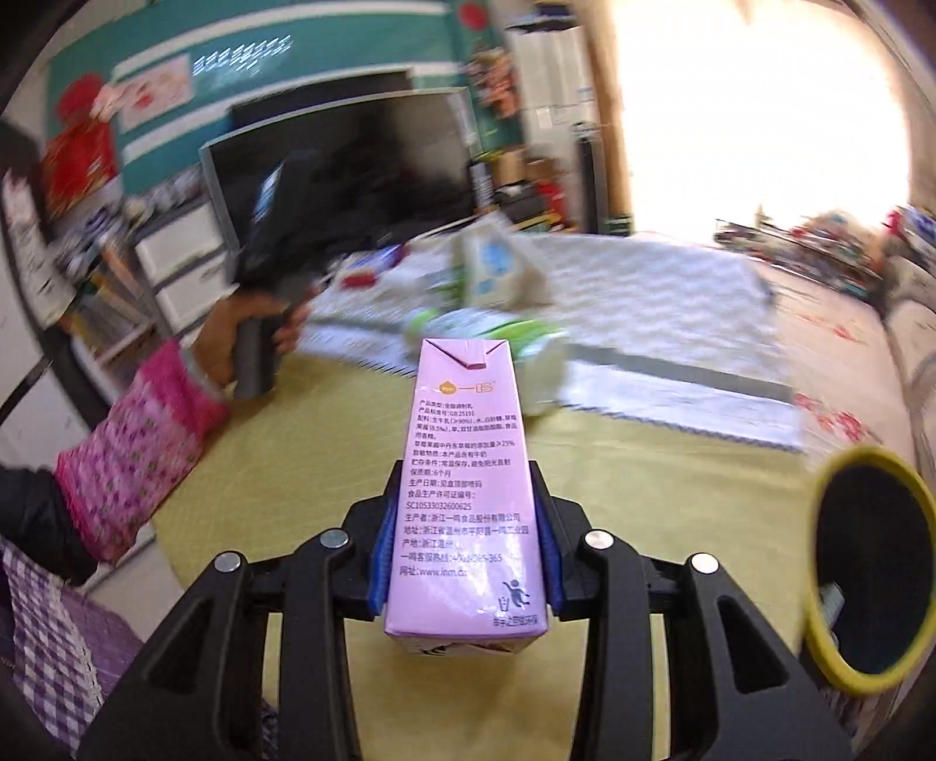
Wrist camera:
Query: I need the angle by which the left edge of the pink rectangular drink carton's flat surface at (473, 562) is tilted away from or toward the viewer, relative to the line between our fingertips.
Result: 1° away from the viewer
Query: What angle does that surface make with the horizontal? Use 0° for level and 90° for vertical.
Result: 10°
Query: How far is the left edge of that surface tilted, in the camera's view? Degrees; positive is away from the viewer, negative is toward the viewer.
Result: -1
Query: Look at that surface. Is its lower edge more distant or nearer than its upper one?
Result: Nearer
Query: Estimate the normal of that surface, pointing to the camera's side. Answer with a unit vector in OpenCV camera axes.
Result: (0.00, -0.75, -0.66)
